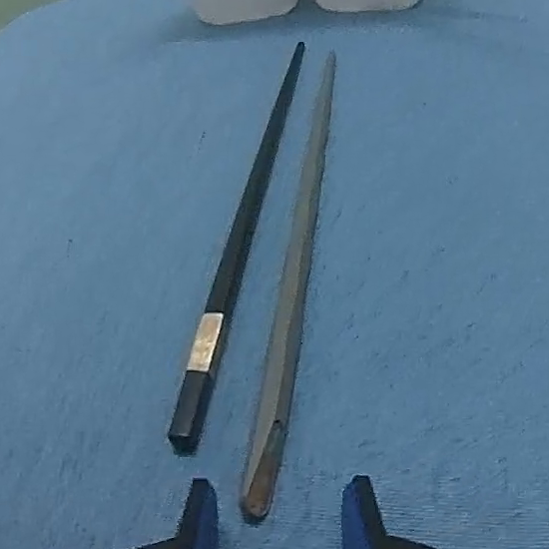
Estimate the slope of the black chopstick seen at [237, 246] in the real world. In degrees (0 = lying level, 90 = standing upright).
1°

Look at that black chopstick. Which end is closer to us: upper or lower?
the lower end

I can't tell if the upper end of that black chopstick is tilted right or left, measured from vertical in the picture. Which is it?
right

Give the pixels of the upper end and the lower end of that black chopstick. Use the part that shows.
[302, 43] and [177, 452]

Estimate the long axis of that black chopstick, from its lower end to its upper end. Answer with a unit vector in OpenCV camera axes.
(0.16, -0.69, 0.71)

